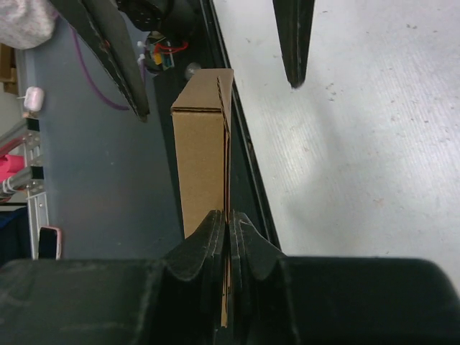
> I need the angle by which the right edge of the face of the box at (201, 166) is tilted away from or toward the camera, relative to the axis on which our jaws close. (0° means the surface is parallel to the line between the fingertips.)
5° toward the camera
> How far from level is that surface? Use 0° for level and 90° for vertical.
39°
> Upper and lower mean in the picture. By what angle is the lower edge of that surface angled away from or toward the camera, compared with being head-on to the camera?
26° away from the camera
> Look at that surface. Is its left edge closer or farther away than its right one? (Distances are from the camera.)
farther away
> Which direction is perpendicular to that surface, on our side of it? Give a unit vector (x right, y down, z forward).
x=-0.09, y=0.44, z=-0.89
